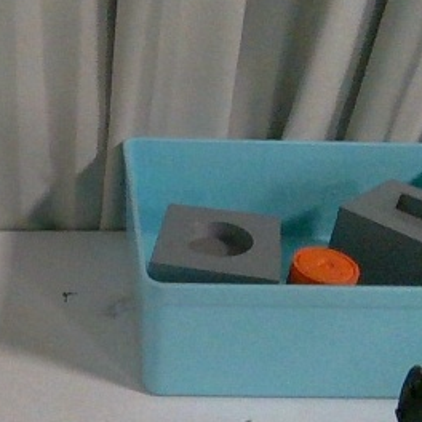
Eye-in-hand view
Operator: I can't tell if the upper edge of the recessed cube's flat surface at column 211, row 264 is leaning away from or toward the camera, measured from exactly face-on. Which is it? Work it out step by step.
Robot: Normal (right, down, forward): [0.09, -0.87, -0.48]
Result: Away
